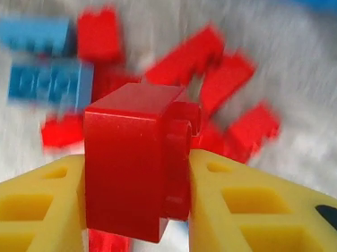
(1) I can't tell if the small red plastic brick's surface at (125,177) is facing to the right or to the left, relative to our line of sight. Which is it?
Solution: To the left.
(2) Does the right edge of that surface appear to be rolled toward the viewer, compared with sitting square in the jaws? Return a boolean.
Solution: True
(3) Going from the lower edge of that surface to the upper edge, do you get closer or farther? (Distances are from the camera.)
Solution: Closer.
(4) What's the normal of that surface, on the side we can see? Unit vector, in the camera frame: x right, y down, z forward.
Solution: [-0.16, 0.26, -0.95]
